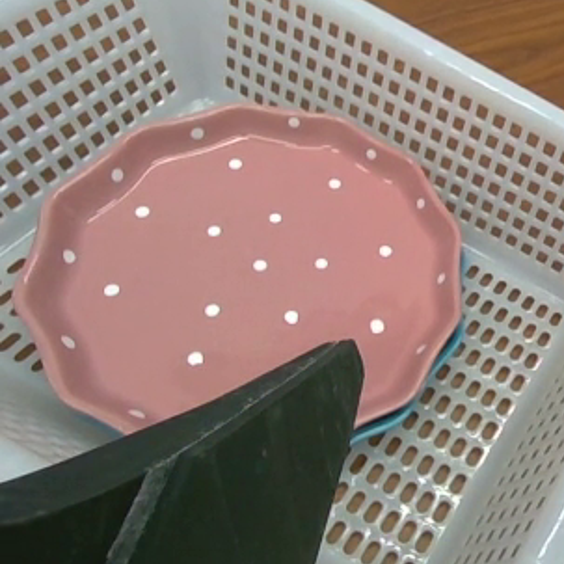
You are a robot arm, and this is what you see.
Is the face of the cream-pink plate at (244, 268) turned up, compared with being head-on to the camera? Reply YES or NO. YES
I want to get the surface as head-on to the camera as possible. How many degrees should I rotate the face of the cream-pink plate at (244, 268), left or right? turn it right by 5 deg
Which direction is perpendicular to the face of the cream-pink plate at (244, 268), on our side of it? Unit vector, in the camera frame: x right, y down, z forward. (-0.04, -0.47, -0.88)
